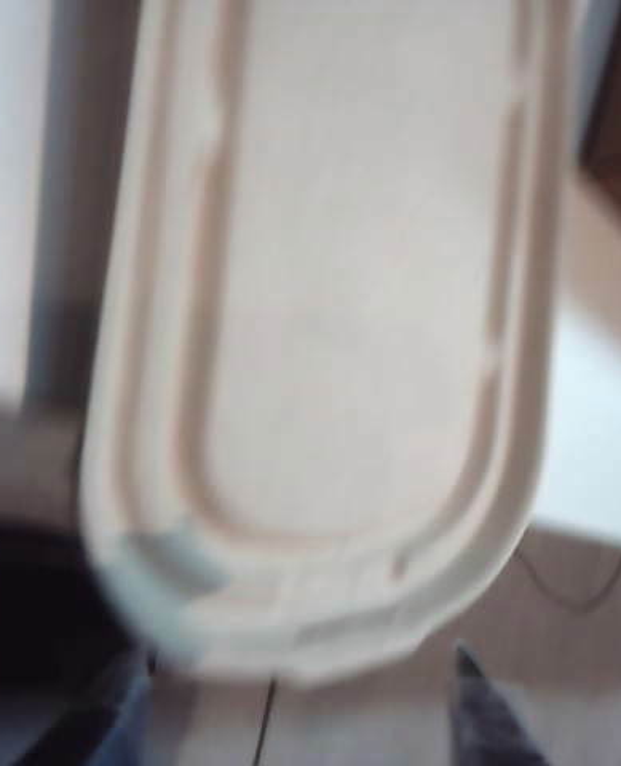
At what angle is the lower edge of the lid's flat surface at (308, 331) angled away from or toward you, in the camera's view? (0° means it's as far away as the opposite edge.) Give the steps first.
Normal (right, down, forward): [0.64, 0.08, -0.76]
Result: 2 deg away from me
